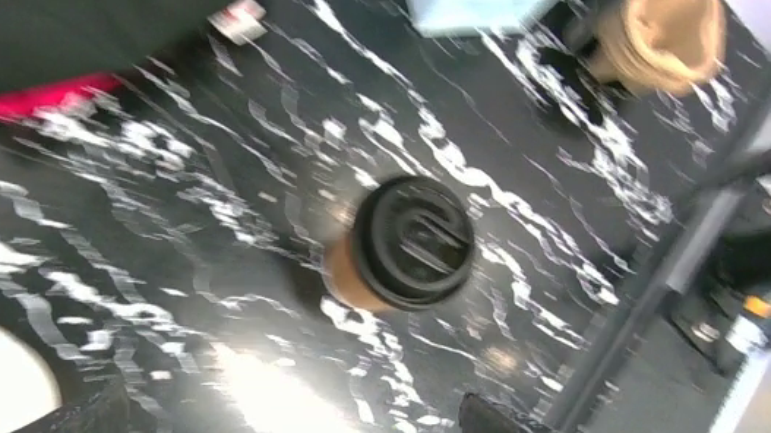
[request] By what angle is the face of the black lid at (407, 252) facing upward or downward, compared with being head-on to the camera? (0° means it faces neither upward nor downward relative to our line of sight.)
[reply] up by 17 degrees
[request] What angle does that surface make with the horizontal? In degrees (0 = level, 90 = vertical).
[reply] 4 degrees
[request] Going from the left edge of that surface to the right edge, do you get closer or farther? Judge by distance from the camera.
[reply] farther
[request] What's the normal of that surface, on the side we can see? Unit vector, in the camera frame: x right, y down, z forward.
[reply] (0.47, -0.31, -0.83)
